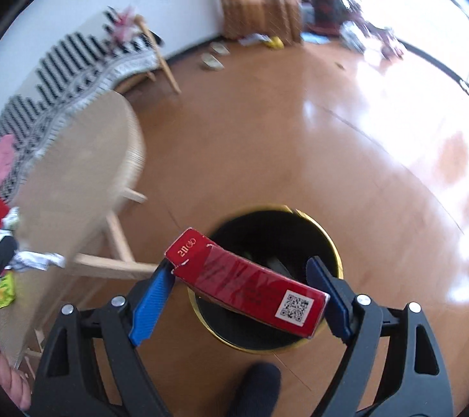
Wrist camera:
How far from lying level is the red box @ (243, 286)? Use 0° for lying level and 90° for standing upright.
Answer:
4 degrees
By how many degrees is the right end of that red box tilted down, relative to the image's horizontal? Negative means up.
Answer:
26
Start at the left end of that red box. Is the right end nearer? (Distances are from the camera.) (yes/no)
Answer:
Yes
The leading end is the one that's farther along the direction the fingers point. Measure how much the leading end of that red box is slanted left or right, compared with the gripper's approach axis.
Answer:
Left by 61 degrees
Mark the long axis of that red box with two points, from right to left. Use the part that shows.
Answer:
(321, 320) and (169, 245)
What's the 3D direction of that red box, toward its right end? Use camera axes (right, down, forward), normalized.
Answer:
(0.84, 0.30, -0.45)
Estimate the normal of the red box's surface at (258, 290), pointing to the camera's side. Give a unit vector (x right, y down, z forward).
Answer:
(-0.23, -0.54, -0.81)
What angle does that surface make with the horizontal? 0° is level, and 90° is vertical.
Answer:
7 degrees
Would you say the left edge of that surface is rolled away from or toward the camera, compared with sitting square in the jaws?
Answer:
Away
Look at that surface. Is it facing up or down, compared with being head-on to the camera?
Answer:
Up
